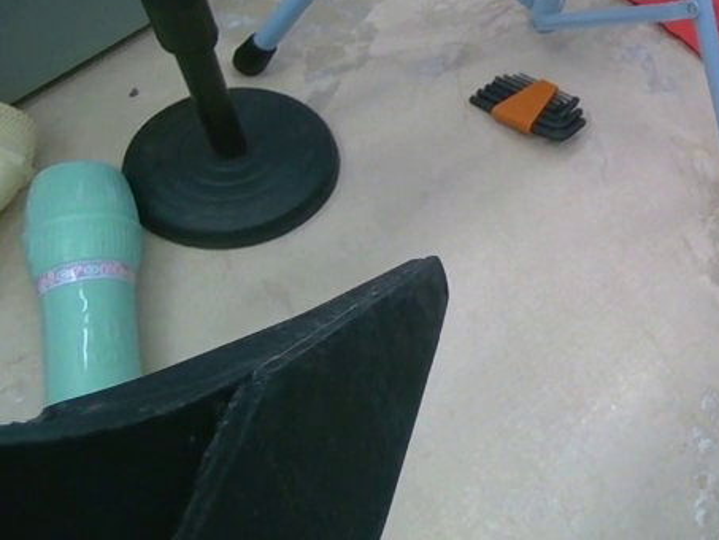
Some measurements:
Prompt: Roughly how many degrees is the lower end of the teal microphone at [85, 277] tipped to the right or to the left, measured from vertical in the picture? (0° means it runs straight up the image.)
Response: 5° right

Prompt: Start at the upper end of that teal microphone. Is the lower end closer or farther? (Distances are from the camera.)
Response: closer

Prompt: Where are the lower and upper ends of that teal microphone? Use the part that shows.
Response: [95, 394] and [76, 162]

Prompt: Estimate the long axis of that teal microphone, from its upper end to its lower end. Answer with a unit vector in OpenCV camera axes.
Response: (0.23, 0.90, -0.36)

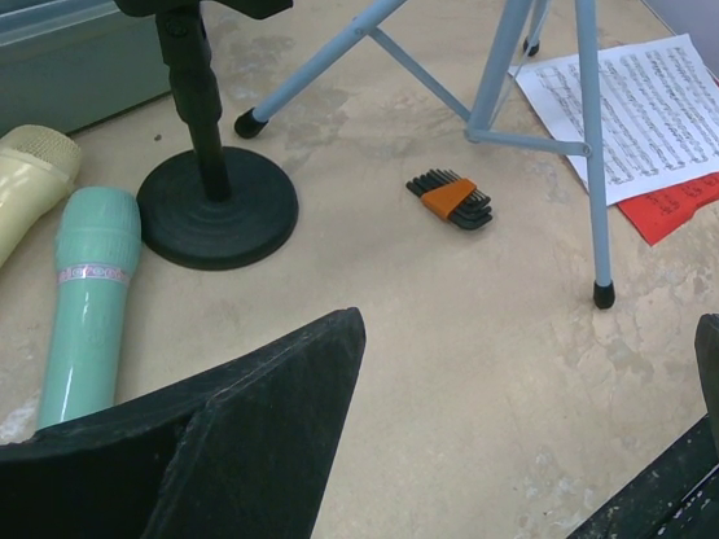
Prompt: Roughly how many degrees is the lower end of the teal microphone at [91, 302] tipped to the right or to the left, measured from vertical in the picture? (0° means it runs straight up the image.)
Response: 7° left

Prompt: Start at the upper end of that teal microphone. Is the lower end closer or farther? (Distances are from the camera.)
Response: closer

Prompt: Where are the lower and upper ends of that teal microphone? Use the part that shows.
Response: [76, 425] and [105, 187]

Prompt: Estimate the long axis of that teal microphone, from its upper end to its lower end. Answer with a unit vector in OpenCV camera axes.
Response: (0.08, 0.92, -0.38)

